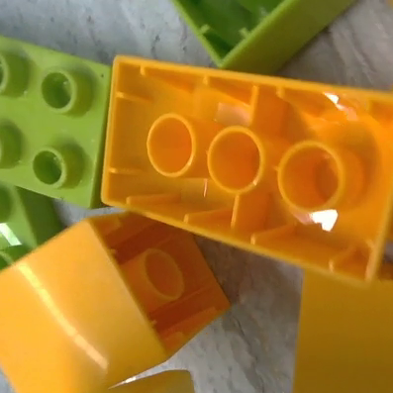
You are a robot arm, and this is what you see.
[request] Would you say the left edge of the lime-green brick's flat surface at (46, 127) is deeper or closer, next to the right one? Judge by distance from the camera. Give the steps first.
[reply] Normal (right, down, forward): (-0.44, 0.03, -0.90)
Result: Deeper.
